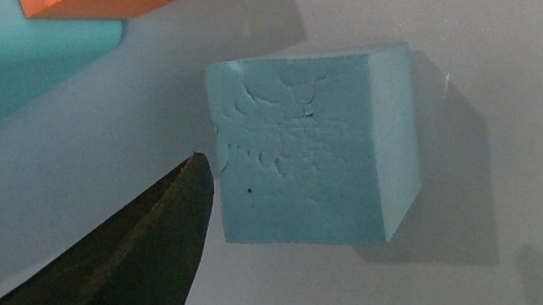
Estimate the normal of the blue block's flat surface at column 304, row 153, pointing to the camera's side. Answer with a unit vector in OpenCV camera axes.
x=-0.45, y=0.20, z=-0.87
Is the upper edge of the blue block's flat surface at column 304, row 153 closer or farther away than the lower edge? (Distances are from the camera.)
Closer.
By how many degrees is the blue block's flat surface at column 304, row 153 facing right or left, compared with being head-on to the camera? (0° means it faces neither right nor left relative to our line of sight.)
Left by 23°.
